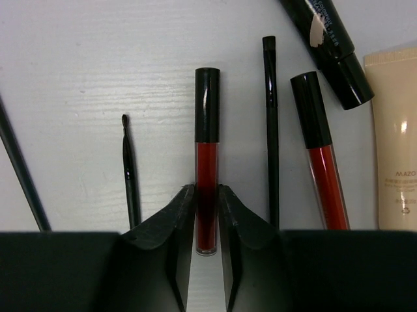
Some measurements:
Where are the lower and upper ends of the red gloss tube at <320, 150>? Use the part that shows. <336, 230> and <303, 73>
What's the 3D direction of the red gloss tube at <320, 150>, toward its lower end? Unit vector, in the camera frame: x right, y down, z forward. (0.27, 0.95, 0.16)
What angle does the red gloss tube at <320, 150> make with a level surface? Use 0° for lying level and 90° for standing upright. 1°
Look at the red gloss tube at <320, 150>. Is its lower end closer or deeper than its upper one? Deeper
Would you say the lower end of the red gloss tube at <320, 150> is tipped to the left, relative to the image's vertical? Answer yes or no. No
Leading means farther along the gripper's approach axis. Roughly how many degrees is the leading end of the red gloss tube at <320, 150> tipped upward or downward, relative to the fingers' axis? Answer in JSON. {"direction": "up", "degrees": 51}
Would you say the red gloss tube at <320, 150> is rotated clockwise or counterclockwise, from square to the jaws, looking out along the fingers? CCW
